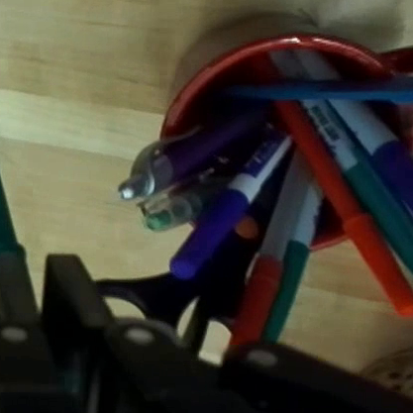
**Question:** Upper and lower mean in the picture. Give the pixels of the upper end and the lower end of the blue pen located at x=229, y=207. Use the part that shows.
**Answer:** x=284, y=133 and x=176, y=277

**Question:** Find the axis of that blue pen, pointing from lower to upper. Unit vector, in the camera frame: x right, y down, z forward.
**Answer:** (0.44, -0.62, 0.65)

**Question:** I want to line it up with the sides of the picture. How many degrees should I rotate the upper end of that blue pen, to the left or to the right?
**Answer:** Turn it 37 degrees left.

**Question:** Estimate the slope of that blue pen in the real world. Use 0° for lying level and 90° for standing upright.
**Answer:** 54 degrees.

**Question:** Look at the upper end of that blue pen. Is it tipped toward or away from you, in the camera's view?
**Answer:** Away.

